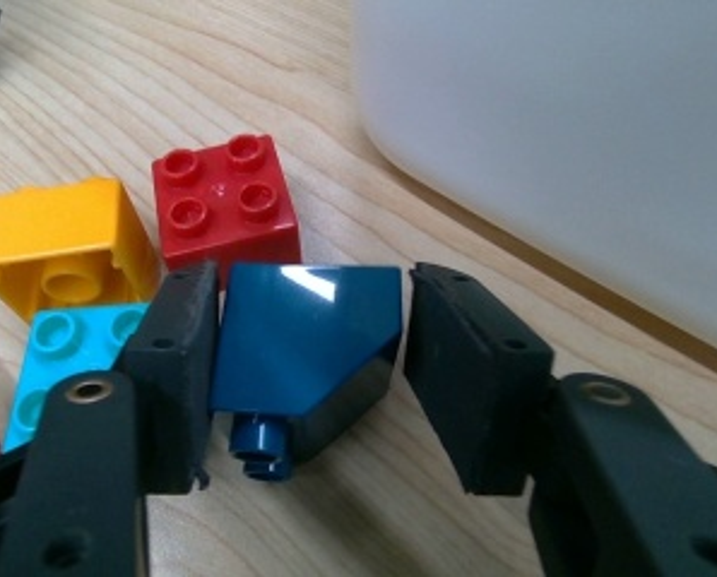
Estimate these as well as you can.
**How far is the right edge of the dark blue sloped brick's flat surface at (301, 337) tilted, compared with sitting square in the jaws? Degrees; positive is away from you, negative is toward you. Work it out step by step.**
Normal (right, down, forward): (0.10, -0.50, -0.86)
Line between the fingertips: (0.99, 0.01, 0.17)
Result: -3

